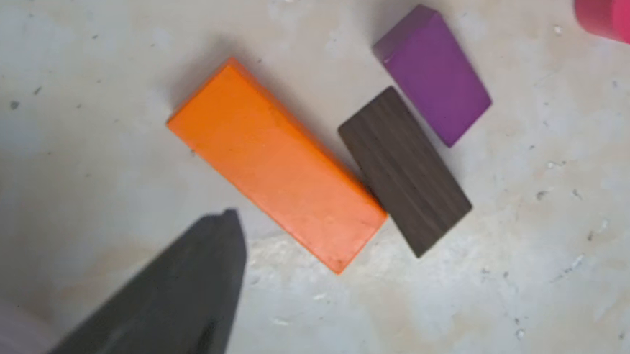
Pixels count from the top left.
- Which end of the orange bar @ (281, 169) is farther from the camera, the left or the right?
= the right end
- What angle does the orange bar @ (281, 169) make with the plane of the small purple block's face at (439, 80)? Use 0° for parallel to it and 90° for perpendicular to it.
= 20 deg
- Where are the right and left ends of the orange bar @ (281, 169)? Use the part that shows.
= (366, 249) and (197, 89)
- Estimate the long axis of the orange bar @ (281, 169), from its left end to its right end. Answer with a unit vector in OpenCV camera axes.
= [0.70, 0.61, 0.37]
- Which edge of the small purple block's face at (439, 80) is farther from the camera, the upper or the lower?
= the lower edge
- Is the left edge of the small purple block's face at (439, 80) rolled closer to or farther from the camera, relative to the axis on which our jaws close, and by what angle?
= closer to the camera by 31 deg
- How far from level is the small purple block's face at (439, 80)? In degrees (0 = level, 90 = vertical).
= 21 deg
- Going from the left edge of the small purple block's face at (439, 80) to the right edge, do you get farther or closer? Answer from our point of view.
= farther
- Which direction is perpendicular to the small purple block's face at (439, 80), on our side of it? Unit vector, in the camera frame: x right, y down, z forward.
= [0.32, 0.62, -0.72]
